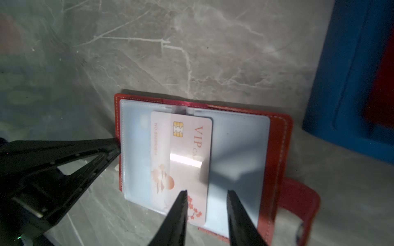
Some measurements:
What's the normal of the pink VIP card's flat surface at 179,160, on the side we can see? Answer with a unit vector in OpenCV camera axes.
[-0.41, 0.16, -0.90]
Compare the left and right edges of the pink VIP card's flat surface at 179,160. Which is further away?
left
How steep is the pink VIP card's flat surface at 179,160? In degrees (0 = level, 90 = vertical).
1 degree
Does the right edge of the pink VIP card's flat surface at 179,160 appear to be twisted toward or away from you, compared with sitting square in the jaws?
toward
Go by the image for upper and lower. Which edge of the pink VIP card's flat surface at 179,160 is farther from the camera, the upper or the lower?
lower
